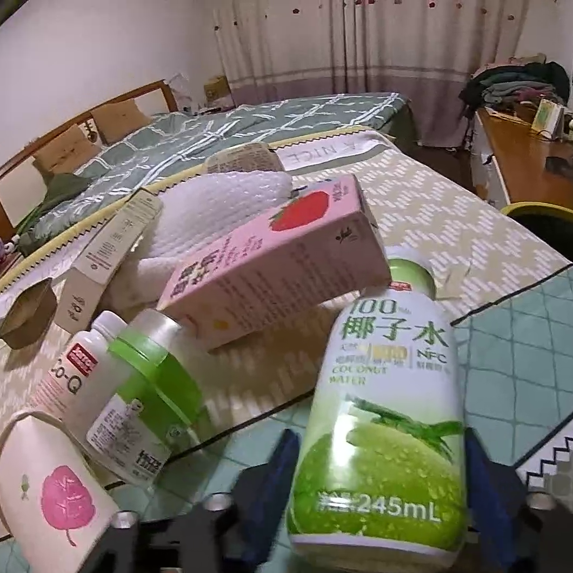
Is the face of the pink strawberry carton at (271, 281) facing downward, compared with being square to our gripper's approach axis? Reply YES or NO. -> YES
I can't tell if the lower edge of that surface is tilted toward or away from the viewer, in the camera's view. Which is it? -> Away from the viewer
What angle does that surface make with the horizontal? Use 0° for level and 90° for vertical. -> 85°
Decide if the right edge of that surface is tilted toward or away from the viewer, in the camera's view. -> Toward the viewer
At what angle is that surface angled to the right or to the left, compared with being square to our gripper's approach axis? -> To the right by 2°
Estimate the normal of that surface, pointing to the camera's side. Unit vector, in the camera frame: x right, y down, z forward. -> [-0.16, 0.58, -0.80]
